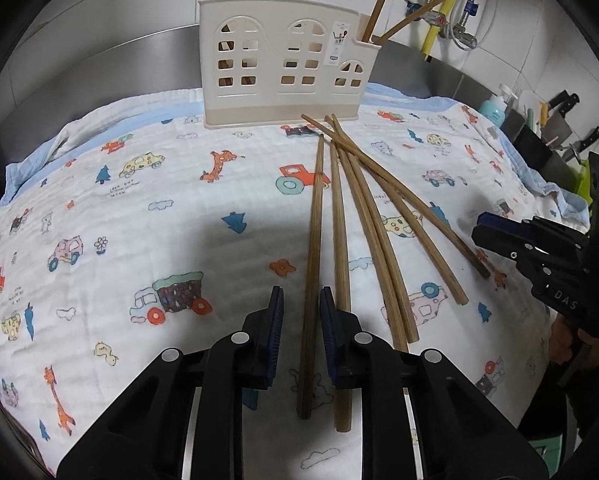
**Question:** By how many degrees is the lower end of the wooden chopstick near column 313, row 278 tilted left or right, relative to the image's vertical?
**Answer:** left by 4°

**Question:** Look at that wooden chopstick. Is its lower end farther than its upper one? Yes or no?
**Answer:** no

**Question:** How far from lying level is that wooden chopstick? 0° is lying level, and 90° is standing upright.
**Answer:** 1°

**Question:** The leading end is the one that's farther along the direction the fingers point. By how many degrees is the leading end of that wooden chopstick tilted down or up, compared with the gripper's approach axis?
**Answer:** up by 41°

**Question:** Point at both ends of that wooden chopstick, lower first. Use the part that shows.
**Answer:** column 302, row 418 and column 320, row 135

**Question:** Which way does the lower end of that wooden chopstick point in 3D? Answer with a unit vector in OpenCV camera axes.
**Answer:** (-0.08, 0.84, -0.54)

